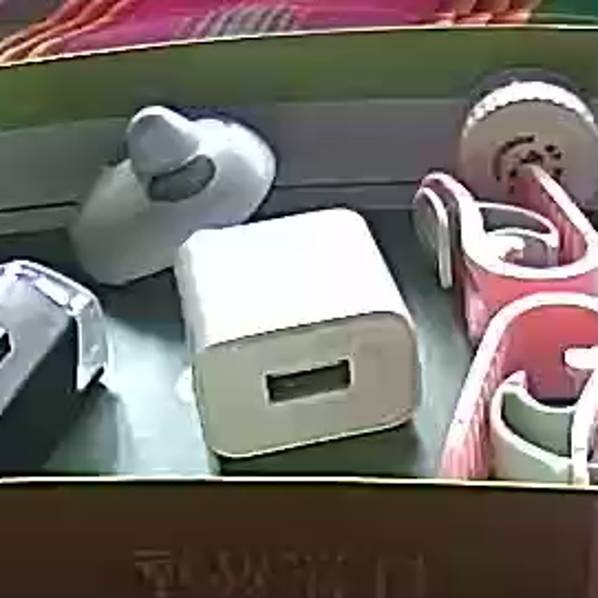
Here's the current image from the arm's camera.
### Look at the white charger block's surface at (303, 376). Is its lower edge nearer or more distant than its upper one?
more distant

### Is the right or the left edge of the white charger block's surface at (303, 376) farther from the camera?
right

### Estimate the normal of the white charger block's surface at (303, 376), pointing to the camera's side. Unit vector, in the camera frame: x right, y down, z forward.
x=0.14, y=0.38, z=-0.91

